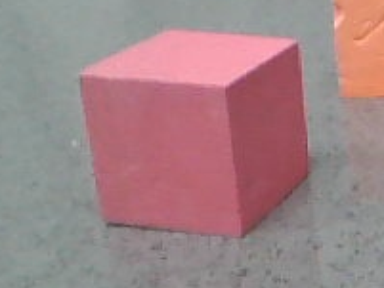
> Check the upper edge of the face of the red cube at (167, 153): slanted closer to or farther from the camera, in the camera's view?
closer
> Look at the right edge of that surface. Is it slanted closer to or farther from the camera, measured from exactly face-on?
closer
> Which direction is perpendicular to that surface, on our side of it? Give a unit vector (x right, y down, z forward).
x=-0.53, y=0.38, z=-0.76
